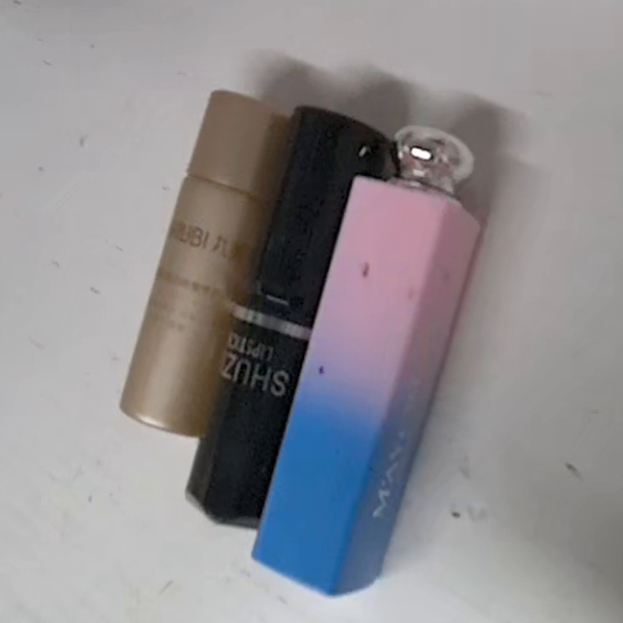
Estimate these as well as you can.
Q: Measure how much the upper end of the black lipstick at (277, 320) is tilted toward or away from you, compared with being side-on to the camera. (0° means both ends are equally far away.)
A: toward by 1°
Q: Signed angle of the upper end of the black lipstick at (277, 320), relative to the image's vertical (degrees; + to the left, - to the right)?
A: -16
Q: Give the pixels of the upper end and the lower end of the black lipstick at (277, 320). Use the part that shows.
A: (337, 112) and (219, 522)
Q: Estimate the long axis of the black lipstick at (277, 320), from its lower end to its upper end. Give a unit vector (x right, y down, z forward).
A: (0.30, -0.95, 0.00)
